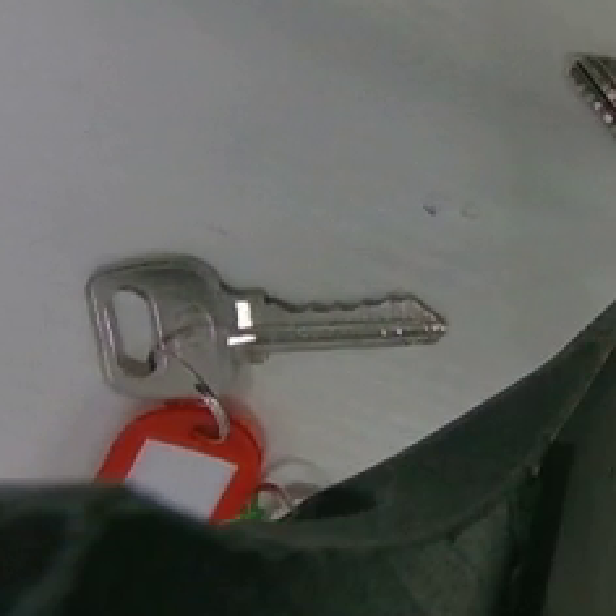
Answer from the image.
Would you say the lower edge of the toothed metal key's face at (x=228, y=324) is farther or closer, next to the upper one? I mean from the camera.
Farther
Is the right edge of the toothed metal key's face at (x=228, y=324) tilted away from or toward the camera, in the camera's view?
Toward
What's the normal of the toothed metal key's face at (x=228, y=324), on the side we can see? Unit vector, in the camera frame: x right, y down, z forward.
x=-0.27, y=0.41, z=-0.87
